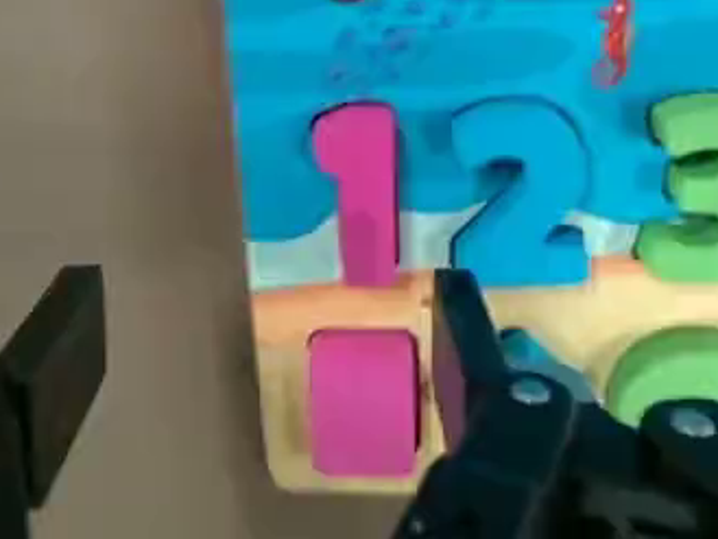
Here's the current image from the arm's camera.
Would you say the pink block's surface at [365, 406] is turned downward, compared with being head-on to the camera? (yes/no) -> yes
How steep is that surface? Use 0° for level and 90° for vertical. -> 2°
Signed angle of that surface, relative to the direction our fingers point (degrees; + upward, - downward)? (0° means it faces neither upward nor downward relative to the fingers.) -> -7
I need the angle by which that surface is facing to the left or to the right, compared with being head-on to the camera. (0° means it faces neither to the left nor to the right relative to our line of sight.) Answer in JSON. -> {"direction": "left", "degrees": 3}
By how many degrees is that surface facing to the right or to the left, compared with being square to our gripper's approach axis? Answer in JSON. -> {"direction": "left", "degrees": 4}
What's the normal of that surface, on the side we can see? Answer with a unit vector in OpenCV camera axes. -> (-0.05, 0.51, -0.86)
